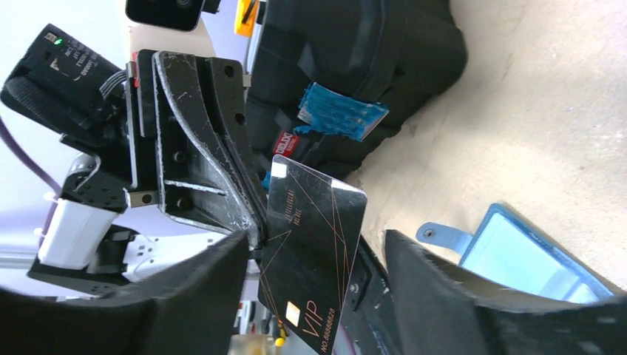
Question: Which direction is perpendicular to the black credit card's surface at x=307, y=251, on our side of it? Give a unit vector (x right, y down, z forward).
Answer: [-0.67, 0.14, -0.73]

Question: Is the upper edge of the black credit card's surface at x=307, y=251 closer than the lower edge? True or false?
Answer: true

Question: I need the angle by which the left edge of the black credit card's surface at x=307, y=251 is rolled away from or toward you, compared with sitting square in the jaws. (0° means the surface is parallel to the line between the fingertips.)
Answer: 41 degrees away from me

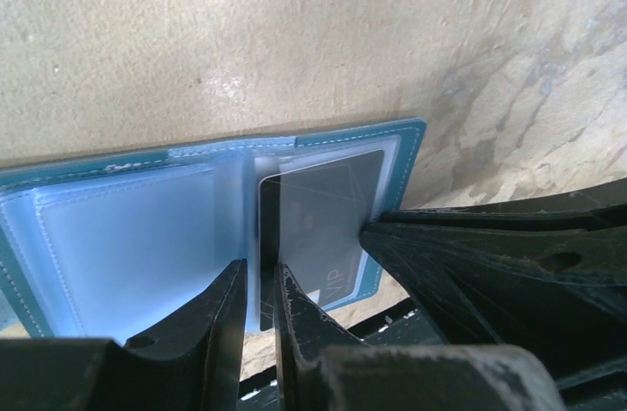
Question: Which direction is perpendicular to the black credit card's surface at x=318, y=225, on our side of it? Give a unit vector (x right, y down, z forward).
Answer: [0.46, 0.50, -0.73]

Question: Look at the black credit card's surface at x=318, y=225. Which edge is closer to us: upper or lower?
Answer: the upper edge

